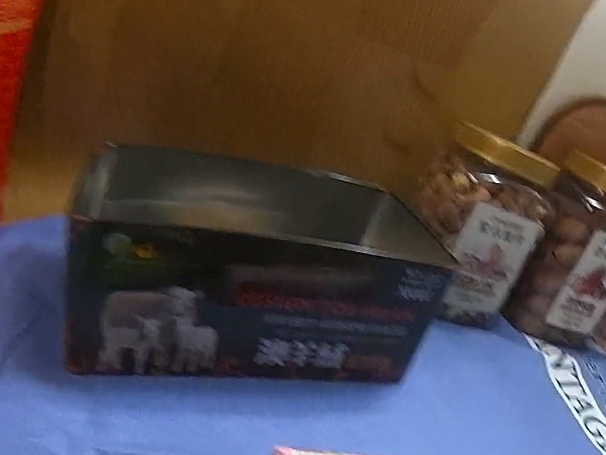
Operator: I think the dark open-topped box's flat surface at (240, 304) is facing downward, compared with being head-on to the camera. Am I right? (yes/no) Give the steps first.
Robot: Normal (right, down, forward): x=0.23, y=0.39, z=-0.89
Result: yes
